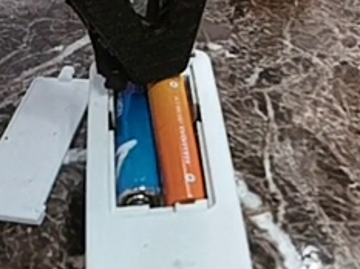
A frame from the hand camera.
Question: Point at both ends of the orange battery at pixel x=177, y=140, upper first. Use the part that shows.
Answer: x=167, y=79 and x=186, y=202

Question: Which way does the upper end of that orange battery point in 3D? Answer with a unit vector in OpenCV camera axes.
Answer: [-0.12, -0.76, 0.64]

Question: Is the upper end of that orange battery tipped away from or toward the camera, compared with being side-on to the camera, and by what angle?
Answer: 40° away from the camera

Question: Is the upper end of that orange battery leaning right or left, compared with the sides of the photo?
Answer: left

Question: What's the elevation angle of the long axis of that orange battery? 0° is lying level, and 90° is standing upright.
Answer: 6°

